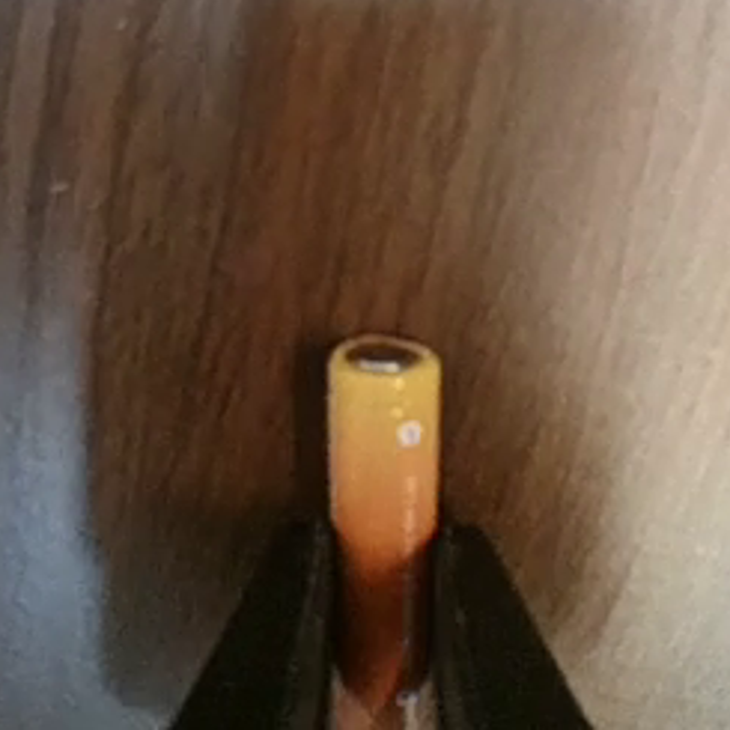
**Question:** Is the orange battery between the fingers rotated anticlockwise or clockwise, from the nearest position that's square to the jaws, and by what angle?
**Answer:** 1 degree anticlockwise

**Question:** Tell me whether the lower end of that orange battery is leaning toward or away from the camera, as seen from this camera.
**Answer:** Away

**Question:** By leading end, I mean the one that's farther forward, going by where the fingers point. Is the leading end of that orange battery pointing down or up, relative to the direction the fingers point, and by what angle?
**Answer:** 68 degrees up

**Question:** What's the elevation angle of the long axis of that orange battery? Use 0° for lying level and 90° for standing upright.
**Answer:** 0 degrees

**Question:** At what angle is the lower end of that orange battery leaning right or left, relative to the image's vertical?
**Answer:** 1 degree right

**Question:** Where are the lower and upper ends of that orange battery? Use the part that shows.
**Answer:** x=385, y=710 and x=381, y=338

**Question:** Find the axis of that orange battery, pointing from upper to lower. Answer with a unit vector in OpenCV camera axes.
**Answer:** (0.02, 0.93, 0.36)

